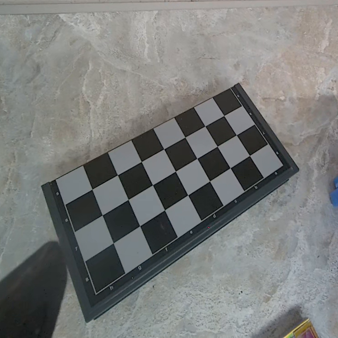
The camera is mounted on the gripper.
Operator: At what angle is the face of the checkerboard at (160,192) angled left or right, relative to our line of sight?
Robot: 2° left
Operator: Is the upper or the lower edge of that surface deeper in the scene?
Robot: upper
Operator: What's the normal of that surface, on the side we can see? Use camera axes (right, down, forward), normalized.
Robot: [-0.01, -0.29, -0.96]
